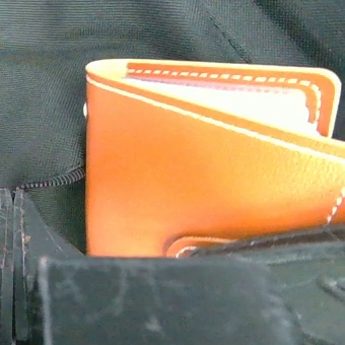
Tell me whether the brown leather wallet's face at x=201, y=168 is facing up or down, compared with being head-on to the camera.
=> Down.
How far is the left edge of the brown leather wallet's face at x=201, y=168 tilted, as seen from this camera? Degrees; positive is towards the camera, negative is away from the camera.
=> -17
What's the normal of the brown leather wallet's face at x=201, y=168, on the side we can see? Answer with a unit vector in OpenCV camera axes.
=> (-0.32, 0.45, -0.83)
